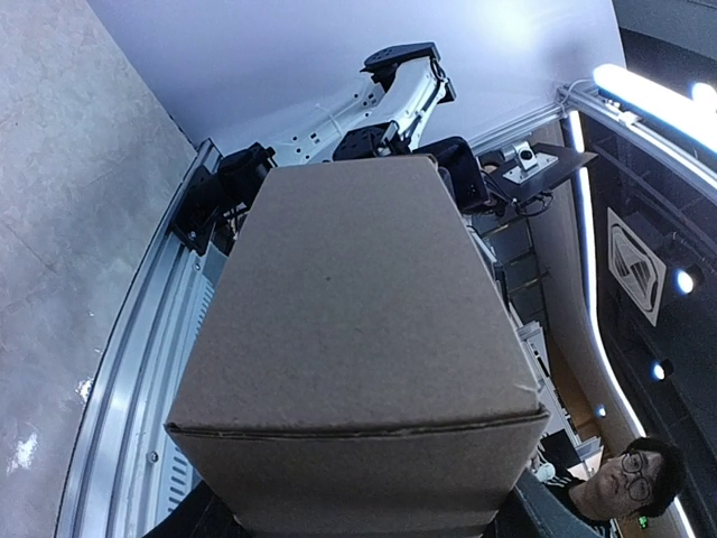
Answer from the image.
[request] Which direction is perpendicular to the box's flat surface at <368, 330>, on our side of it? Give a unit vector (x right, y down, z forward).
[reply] (-0.06, -0.79, -0.60)
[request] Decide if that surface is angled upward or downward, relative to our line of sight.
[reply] up
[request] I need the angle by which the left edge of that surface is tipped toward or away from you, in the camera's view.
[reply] 4° away
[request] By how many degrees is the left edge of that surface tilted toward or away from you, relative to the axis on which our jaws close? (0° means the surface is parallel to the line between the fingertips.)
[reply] 2° away
